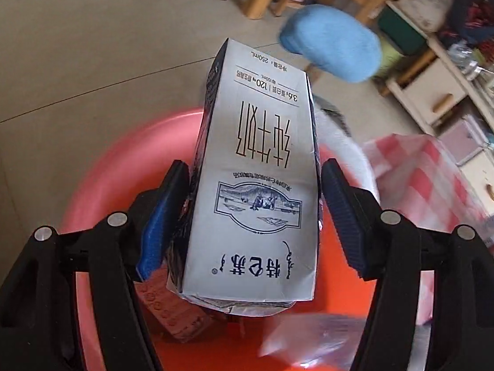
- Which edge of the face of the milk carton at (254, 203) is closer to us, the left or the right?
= left
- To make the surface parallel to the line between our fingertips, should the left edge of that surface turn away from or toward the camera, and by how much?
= turn it 24 deg away from the camera
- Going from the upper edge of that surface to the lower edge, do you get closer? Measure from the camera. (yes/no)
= yes
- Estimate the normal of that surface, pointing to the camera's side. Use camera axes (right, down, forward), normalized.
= [0.38, -0.30, -0.87]
